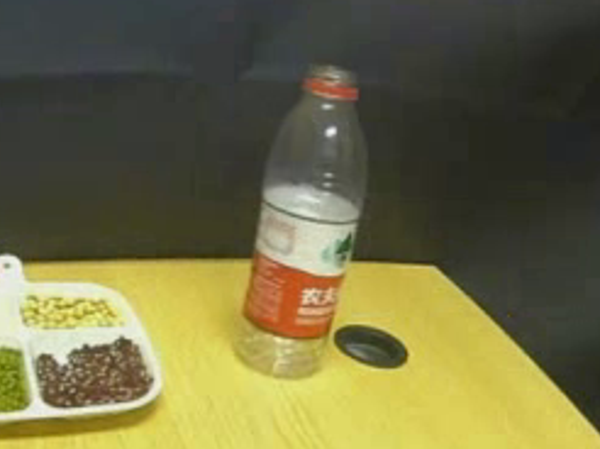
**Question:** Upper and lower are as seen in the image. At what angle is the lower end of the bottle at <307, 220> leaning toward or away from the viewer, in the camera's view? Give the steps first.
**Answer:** Ends: lower <274, 375>; upper <329, 66>
Axis, upper to lower (right, down, forward): x=-0.19, y=0.97, z=0.17
Result: Away from the viewer by 10 deg

